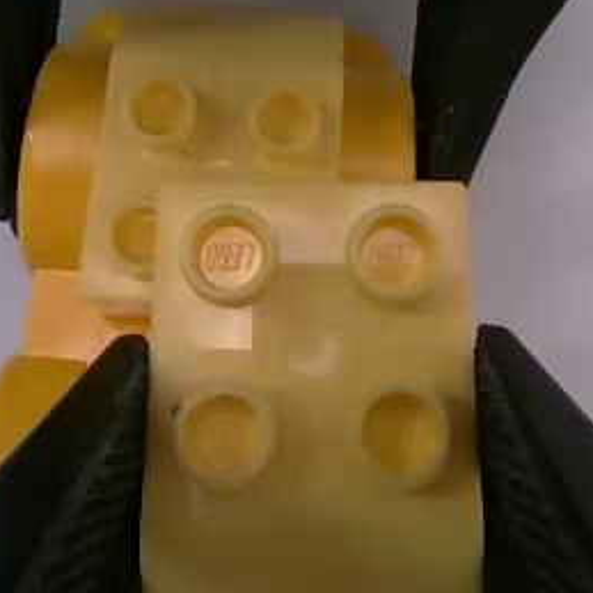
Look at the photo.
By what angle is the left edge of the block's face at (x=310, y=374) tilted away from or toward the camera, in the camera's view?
1 degree toward
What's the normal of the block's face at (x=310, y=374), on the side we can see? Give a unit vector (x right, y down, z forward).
(0.00, -0.07, -1.00)
